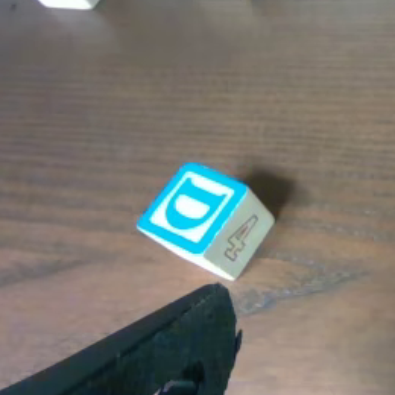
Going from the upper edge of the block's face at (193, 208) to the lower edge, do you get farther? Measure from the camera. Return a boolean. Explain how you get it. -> Normal (right, down, forward): x=-0.42, y=-0.45, z=-0.79
Result: False
